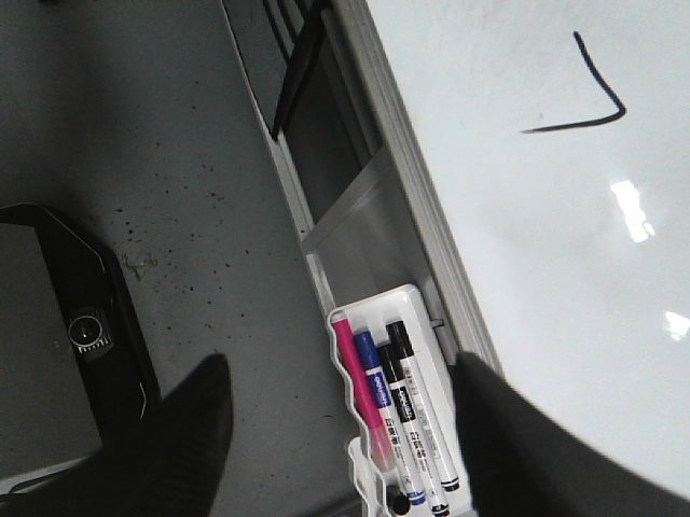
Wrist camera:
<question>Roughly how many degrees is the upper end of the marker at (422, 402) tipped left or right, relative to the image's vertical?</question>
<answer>19 degrees left</answer>
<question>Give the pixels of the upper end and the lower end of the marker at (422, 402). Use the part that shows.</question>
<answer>(394, 322) and (453, 490)</answer>
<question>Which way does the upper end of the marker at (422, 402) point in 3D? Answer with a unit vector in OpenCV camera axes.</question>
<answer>(-0.32, -0.94, 0.12)</answer>
